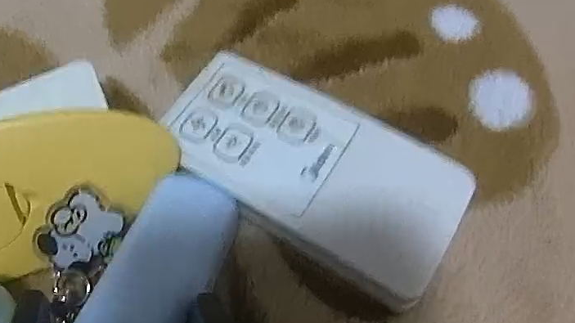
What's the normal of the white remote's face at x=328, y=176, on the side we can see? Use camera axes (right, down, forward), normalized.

(-0.02, -0.52, -0.85)

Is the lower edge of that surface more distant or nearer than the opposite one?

Nearer.

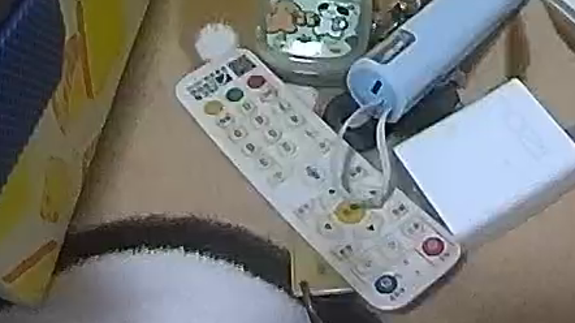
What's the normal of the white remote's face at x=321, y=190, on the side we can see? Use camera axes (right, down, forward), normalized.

(-0.13, -0.54, -0.83)

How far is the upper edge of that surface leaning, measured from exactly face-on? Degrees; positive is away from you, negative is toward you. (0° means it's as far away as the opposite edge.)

30

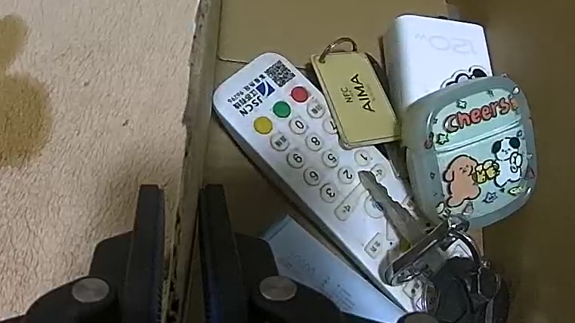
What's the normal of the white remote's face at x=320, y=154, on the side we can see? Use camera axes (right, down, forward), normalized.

(0.26, -0.32, -0.91)

